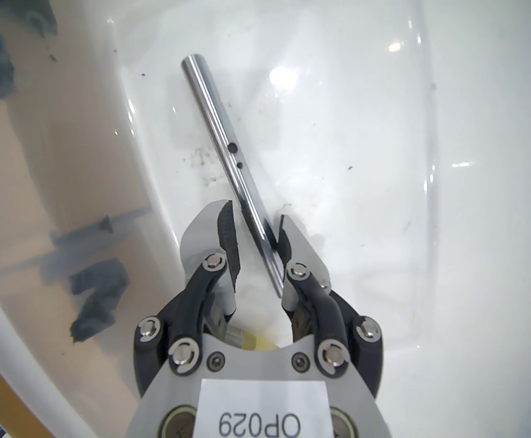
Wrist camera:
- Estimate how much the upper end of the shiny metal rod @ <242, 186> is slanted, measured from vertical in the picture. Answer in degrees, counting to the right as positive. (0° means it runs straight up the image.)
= -22
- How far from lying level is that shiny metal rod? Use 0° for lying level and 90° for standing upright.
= 2°
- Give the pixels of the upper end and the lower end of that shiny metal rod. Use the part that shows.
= <190, 55> and <286, 295>
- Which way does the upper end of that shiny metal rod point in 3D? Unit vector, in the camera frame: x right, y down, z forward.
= (-0.36, -0.91, -0.20)
